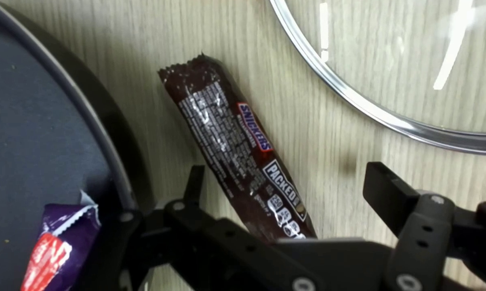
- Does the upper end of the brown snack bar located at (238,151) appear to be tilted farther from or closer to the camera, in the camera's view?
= Closer to the camera.
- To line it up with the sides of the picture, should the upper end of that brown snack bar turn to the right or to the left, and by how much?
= Turn it to the right by 29°.
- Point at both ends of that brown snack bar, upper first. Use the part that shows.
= (185,54) and (292,250)
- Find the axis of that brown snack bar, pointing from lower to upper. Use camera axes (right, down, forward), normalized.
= [-0.47, -0.87, -0.16]
